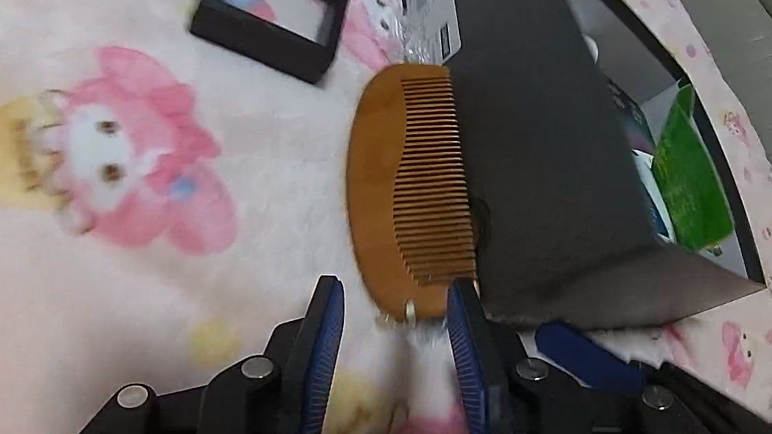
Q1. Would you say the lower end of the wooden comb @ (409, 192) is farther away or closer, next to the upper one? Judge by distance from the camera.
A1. closer

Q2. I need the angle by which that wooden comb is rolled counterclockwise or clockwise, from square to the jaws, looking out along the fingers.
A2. 0 degrees

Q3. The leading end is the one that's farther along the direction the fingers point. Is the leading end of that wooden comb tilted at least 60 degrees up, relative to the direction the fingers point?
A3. no

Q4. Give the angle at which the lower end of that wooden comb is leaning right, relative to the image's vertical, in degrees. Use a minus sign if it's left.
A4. 1

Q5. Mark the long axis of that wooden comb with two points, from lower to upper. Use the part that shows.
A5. (411, 320) and (406, 63)

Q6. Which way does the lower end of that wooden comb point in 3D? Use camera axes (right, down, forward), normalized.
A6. (0.00, 0.94, -0.35)

